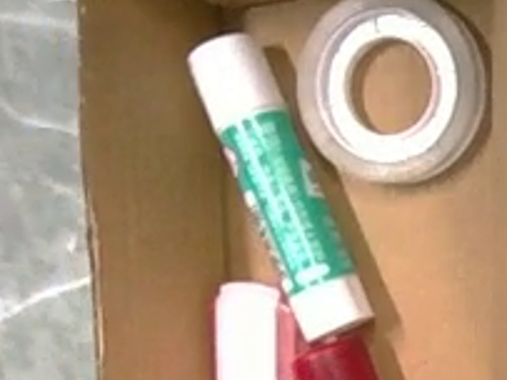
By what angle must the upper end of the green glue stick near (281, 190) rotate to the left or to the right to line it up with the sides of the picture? turn it 23° to the right
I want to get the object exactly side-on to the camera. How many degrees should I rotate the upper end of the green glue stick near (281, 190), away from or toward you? turn it 8° toward me
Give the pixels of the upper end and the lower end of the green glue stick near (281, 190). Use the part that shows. (217, 38) and (341, 332)
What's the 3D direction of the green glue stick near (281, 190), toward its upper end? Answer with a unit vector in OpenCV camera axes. [-0.36, -0.92, 0.15]
